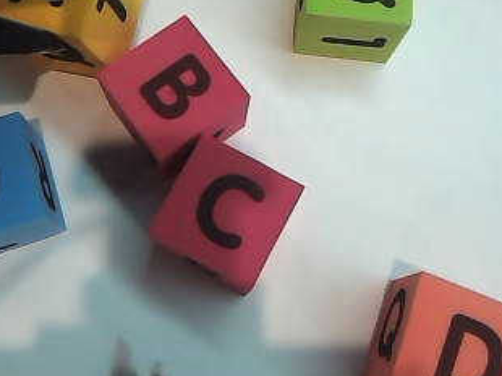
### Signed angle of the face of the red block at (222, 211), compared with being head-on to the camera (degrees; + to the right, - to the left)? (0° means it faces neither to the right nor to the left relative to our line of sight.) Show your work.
Normal (right, down, forward): (0.07, -0.19, -0.98)
Result: 2

